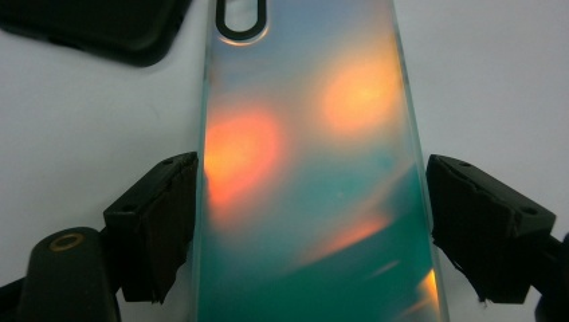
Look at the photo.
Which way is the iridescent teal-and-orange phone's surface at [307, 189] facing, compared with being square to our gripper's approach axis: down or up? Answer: up
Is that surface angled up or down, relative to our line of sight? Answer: up
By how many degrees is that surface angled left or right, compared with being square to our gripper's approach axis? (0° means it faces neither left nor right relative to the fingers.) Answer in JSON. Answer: {"direction": "left", "degrees": 1}
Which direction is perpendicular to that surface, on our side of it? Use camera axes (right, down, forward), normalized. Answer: [-0.01, -0.25, -0.97]
